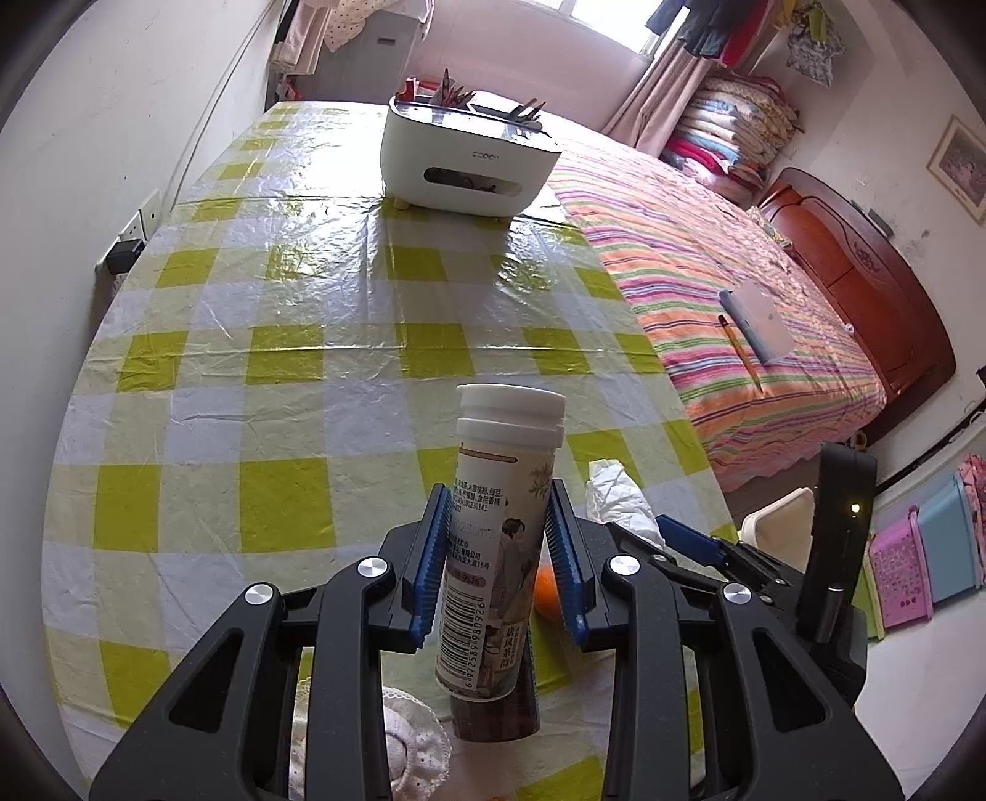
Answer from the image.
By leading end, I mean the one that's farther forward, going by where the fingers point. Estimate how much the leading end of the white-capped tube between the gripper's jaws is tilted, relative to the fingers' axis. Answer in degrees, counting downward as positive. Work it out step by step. Ends: upper <515, 386>; lower <474, 702>
Axis, lower to upper (right, down, forward): x=0.12, y=-0.99, z=0.01
Fingers: x=-0.01, y=-0.25, z=0.97
Result: -75
